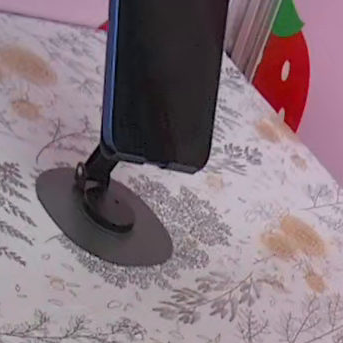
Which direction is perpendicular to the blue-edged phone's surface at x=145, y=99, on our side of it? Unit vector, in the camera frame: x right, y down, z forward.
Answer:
(0.57, 0.18, -0.80)
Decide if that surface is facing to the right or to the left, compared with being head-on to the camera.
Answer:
right
